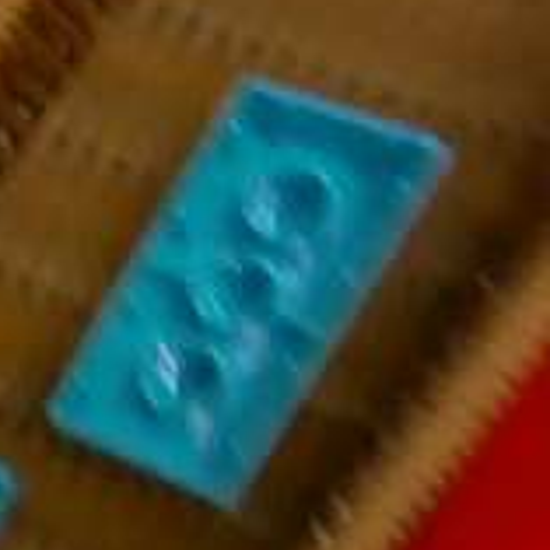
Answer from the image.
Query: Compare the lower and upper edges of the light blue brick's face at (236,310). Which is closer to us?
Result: Lower
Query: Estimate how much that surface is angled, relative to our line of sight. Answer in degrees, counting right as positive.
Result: 1
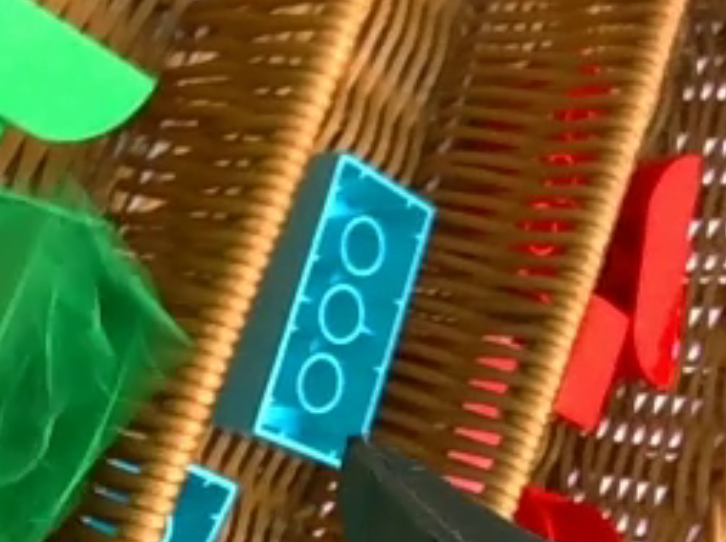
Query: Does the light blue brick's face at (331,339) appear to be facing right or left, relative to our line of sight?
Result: Right
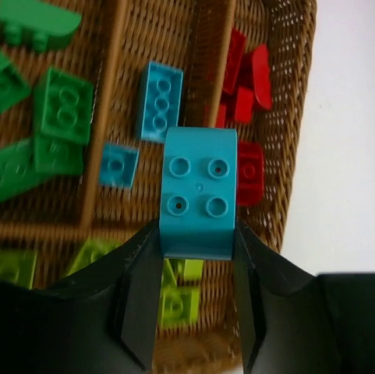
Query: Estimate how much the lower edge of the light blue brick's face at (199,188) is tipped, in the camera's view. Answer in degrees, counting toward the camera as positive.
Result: 7
